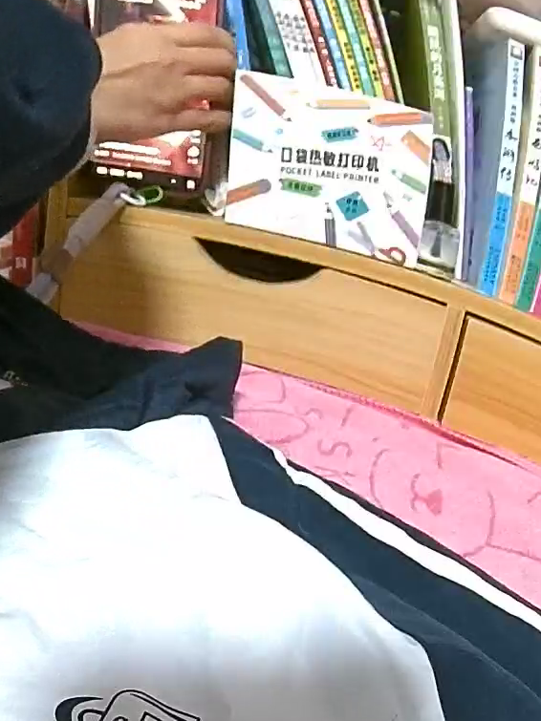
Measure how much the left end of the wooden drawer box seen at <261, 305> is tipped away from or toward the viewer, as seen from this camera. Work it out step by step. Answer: Ends: left <67, 254>; right <447, 375>
Axis, right to left (right, down, forward): x=-0.96, y=-0.29, z=-0.01
Result: Away by 1°.
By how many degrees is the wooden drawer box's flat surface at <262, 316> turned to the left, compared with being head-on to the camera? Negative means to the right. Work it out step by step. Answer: Normal (right, down, forward): x=-0.04, y=0.17, z=-0.98
Result: 3
